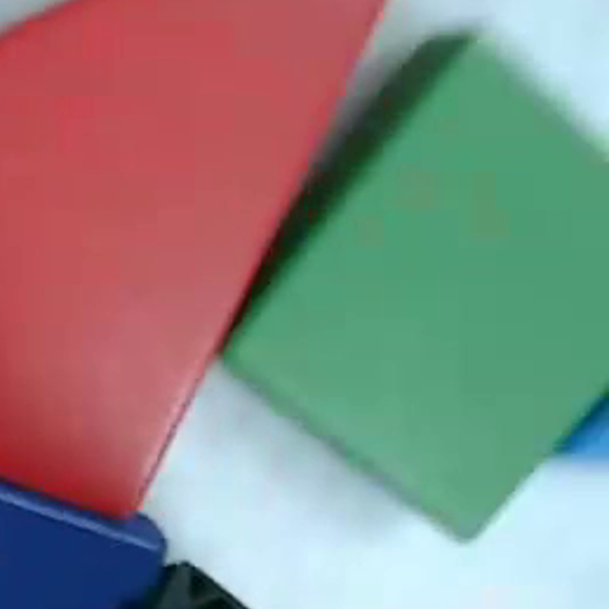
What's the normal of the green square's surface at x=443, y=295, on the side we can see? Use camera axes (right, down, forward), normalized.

x=0.37, y=0.22, z=-0.90

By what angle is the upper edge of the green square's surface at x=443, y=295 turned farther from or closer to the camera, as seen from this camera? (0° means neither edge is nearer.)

Closer to the camera by 14°.

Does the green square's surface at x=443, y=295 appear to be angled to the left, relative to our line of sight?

No.

